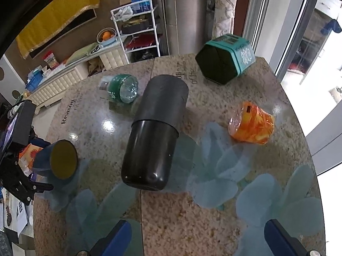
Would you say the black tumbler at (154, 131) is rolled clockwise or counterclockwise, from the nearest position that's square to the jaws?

CW.

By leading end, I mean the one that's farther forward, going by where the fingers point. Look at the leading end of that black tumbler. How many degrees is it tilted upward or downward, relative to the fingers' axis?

66° up.

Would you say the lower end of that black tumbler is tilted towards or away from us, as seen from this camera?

Towards.

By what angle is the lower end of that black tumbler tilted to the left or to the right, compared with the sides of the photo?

14° left.

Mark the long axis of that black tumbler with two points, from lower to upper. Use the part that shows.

(142, 189) and (171, 75)

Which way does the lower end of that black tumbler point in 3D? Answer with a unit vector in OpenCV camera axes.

[-0.18, 0.89, -0.41]

